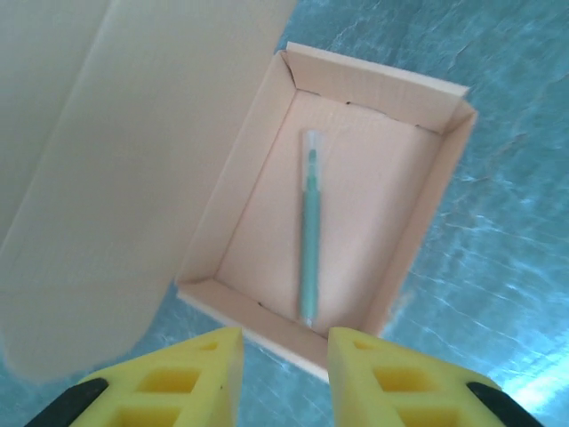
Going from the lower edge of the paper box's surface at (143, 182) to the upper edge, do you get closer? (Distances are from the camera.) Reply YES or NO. YES
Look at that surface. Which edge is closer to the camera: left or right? the left edge
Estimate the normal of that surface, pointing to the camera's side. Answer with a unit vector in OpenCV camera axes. [0.89, 0.33, -0.31]
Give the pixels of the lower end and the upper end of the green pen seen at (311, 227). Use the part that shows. (307, 326) and (314, 130)
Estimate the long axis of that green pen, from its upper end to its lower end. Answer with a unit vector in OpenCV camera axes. [-0.04, 0.99, -0.12]
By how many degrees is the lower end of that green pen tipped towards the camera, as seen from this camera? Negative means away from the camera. 5
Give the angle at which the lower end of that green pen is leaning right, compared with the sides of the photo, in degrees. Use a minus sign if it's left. -2
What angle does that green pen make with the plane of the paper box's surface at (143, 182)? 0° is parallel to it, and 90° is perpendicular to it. 19°
